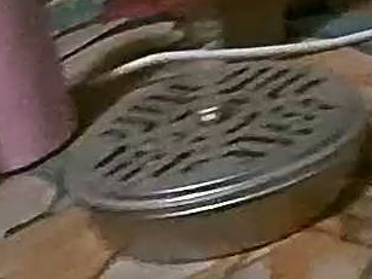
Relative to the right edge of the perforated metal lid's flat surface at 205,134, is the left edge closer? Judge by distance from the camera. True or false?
False

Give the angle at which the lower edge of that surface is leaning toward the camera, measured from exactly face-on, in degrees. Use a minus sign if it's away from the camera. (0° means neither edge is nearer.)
62

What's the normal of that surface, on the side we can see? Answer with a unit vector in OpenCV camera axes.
[-0.22, -0.86, -0.46]

